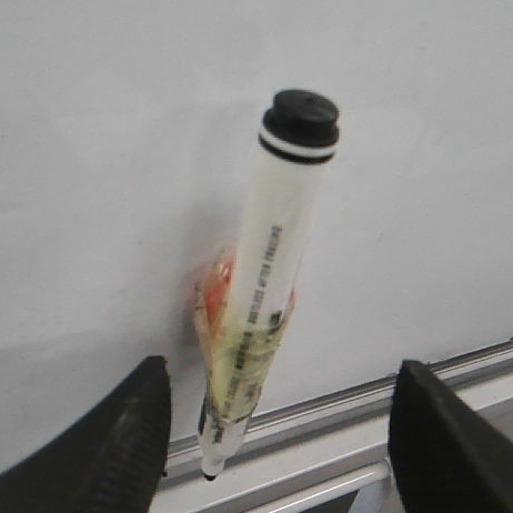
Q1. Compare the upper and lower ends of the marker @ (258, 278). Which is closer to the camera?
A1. Upper

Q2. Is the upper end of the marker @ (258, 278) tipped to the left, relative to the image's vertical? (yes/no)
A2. No

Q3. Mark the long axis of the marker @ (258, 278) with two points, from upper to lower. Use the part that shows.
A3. (306, 90) and (207, 478)

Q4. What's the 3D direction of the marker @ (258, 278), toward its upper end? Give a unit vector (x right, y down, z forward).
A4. (0.18, -0.75, -0.63)

